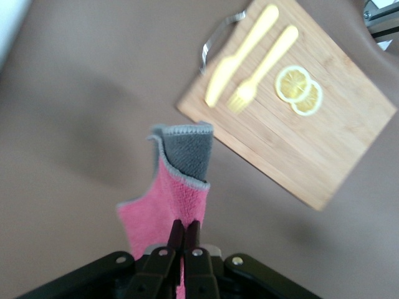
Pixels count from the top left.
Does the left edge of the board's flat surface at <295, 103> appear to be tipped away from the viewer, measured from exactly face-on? No.
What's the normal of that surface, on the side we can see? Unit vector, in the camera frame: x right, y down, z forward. [0.22, 0.23, -0.95]
